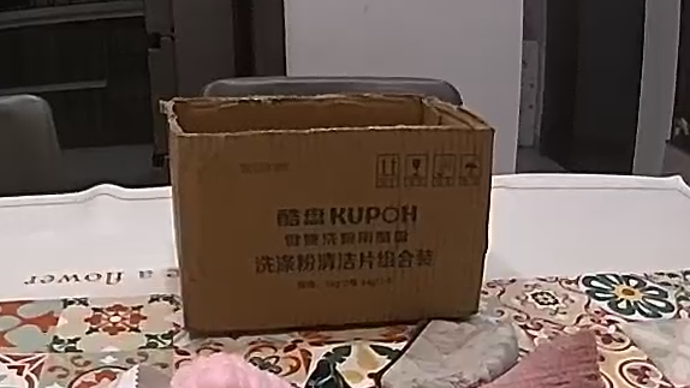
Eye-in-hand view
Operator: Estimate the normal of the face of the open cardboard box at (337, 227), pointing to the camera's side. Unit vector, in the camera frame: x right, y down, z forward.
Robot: x=0.23, y=0.30, z=-0.92
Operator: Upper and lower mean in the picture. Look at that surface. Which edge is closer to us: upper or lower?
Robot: upper
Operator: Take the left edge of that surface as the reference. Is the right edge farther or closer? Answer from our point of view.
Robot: farther
